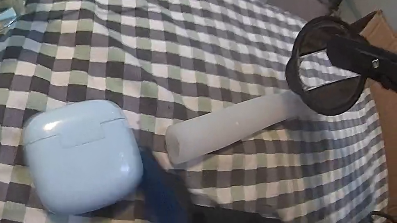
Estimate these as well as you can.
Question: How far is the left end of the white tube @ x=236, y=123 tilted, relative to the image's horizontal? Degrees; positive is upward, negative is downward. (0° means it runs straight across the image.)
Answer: -24

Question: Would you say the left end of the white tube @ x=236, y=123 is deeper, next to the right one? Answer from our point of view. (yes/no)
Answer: No.

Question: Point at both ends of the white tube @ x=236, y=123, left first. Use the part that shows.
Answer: x=166, y=150 and x=301, y=90

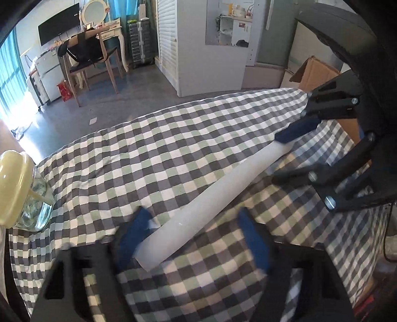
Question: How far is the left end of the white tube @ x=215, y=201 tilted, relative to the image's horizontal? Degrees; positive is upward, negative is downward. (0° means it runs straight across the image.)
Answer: -40

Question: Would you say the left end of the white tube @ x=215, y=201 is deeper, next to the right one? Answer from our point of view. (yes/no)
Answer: No.

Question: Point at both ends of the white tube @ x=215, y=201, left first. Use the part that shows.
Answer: x=136, y=259 and x=287, y=134

